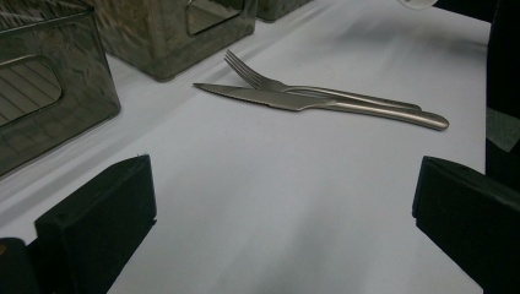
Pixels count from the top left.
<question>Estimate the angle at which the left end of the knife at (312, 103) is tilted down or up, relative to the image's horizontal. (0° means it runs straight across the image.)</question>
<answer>7 degrees up</answer>
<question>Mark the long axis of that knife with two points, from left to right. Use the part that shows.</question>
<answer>(193, 88) and (449, 120)</answer>
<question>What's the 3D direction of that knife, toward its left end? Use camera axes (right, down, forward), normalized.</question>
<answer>[-0.99, -0.12, -0.02]</answer>
